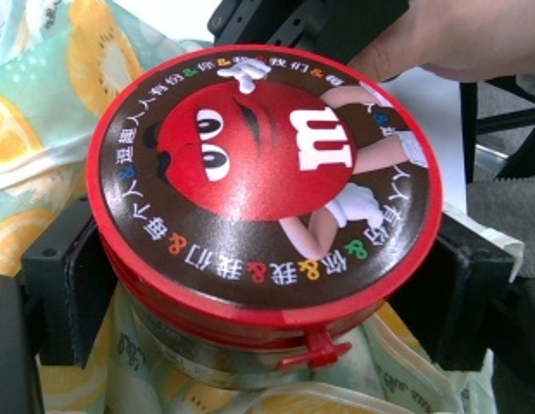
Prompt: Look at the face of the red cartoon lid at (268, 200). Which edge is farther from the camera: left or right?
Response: Right

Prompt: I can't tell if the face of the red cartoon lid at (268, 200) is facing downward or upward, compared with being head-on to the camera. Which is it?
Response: Up

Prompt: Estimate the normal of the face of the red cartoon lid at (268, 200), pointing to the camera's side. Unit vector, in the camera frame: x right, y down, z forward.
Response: (0.15, -0.51, -0.85)

